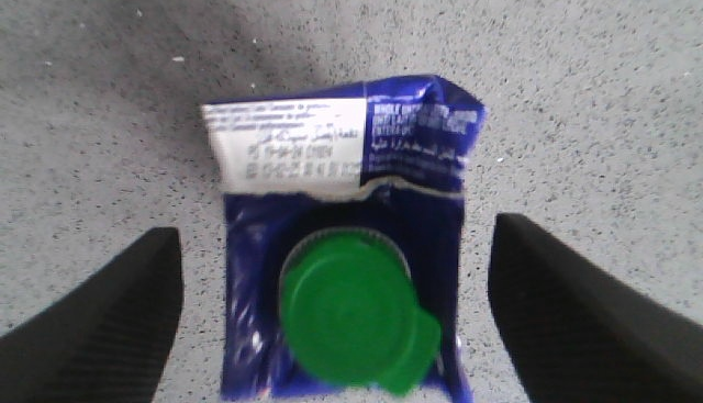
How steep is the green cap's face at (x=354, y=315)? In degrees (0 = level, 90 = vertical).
2 deg

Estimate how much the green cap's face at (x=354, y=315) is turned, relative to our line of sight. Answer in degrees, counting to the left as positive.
6

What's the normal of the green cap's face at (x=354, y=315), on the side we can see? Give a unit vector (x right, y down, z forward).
(-0.11, -0.01, -0.99)

